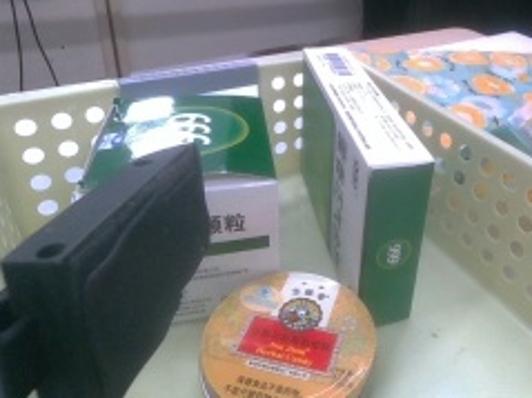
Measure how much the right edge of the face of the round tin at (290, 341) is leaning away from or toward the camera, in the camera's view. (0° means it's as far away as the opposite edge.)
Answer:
2 degrees toward the camera.
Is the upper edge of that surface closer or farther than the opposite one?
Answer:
Farther.
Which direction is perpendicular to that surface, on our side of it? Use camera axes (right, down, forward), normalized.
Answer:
x=-0.03, y=-0.79, z=-0.61
